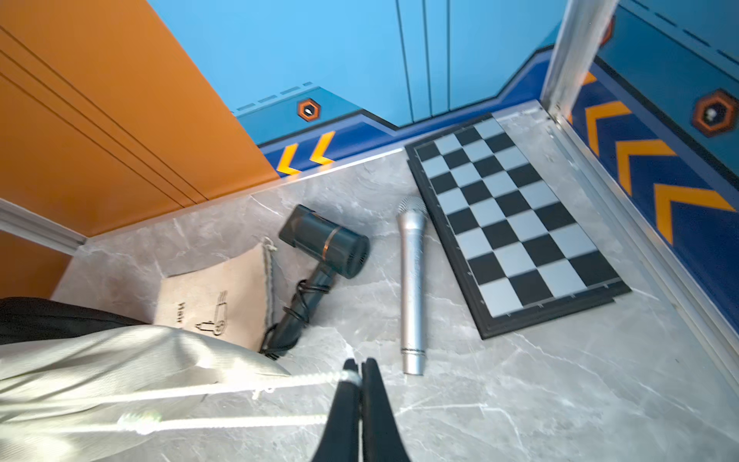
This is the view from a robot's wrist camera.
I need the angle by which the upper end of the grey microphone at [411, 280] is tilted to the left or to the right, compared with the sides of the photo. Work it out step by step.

Ends: upper [411, 196]; lower [412, 374]
Result: To the left by 1°

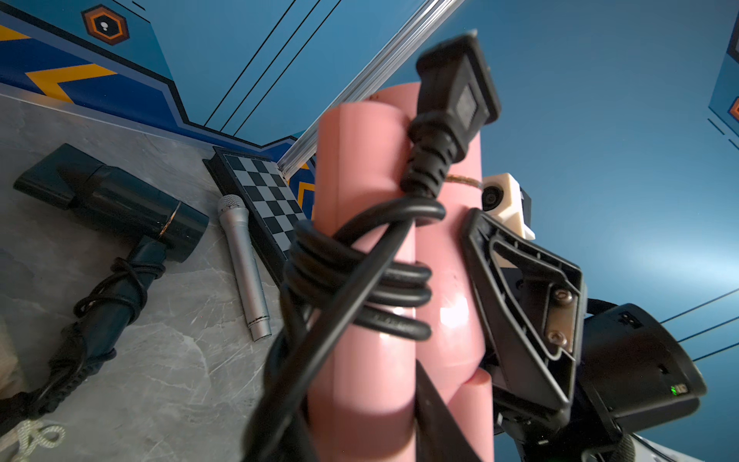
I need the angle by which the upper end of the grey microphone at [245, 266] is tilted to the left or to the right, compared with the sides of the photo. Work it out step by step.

Ends: upper [228, 194]; lower [263, 338]
Result: To the left by 14°

